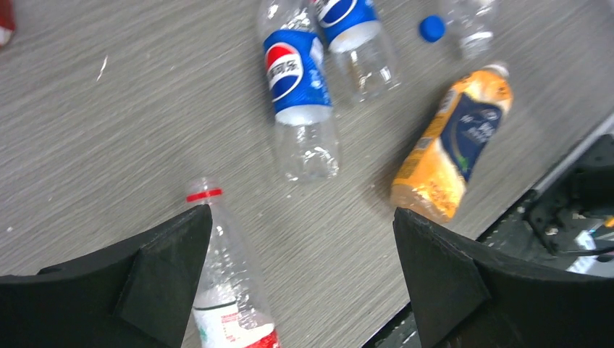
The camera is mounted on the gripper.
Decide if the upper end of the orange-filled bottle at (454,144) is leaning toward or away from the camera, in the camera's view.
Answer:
Away
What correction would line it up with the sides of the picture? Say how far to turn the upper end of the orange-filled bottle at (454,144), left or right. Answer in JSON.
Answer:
{"turn": "left", "degrees": 29}
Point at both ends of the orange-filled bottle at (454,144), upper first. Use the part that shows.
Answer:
(500,61) and (414,216)
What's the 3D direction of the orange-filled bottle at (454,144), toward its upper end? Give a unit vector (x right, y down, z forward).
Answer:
x=0.57, y=-0.74, z=0.36
